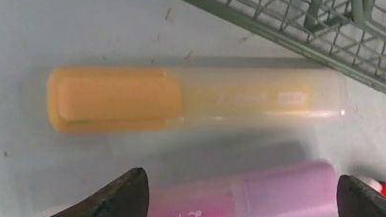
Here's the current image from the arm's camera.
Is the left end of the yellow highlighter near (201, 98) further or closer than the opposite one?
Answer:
Closer
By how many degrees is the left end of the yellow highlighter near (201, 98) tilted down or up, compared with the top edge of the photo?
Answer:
Down by 1°
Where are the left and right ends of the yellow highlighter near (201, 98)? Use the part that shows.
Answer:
(47, 101) and (345, 95)
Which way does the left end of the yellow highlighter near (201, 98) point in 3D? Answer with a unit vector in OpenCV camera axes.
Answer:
[-0.97, 0.03, -0.26]
